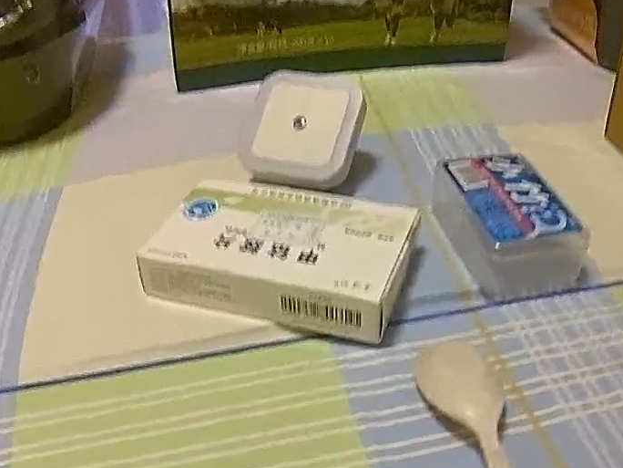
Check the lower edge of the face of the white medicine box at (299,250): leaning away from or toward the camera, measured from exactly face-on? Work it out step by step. Normal (right, down, forward): [-0.04, -0.80, -0.60]
Result: toward
